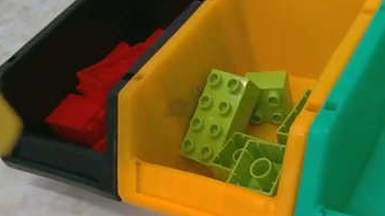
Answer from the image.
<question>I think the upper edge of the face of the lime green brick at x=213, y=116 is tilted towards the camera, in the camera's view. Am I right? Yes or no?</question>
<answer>no</answer>
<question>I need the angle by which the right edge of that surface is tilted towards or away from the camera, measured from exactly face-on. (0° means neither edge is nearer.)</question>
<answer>31 degrees towards</answer>
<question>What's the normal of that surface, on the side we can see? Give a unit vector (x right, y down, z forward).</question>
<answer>(-0.51, -0.38, -0.77)</answer>
